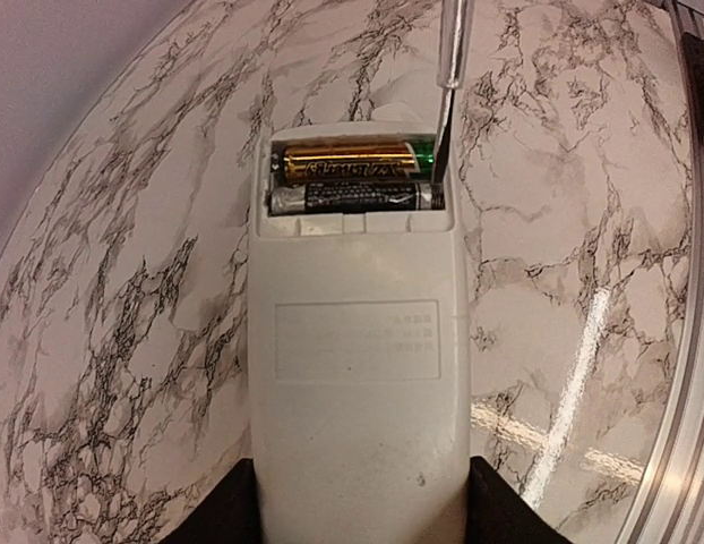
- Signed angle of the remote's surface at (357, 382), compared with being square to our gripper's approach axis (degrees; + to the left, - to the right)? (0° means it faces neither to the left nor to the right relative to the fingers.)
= 2
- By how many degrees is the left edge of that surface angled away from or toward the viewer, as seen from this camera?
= Away from the viewer by 3°.
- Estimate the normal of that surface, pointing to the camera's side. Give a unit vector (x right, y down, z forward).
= [-0.06, -0.20, -0.98]
